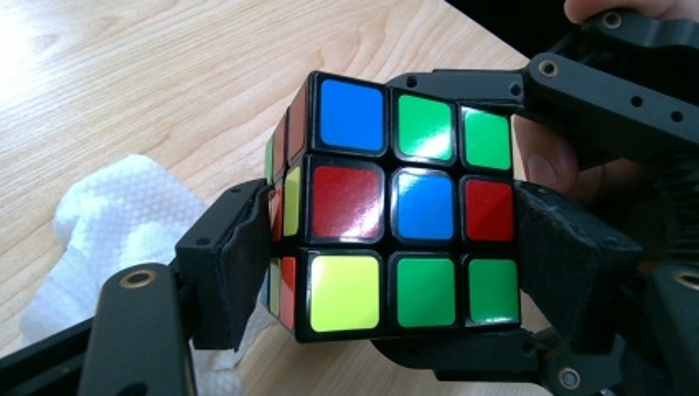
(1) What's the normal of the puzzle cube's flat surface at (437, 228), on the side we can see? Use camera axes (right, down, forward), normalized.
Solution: x=0.23, y=-0.20, z=-0.95
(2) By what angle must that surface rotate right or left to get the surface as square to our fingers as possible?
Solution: turn it 15 deg left
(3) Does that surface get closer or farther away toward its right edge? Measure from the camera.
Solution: farther away
